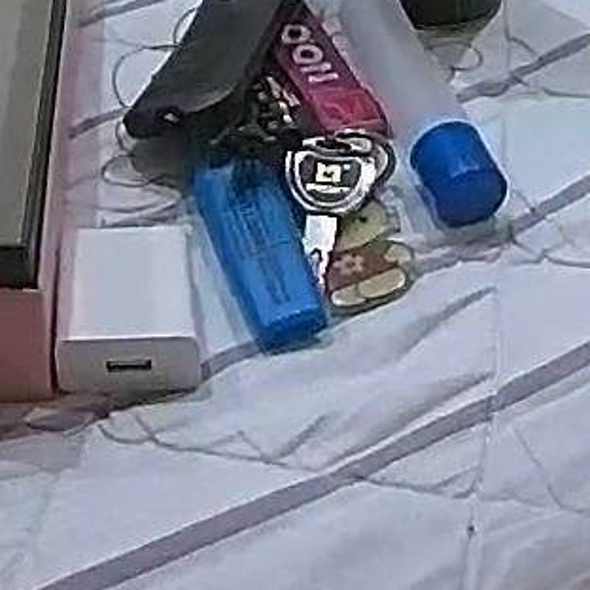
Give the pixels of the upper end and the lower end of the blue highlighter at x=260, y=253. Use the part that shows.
x=220, y=158 and x=301, y=348
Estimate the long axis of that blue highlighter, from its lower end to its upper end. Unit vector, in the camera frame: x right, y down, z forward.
(-0.30, -0.68, 0.67)
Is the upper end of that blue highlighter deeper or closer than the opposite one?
deeper
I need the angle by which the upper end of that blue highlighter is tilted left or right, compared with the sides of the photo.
23° left
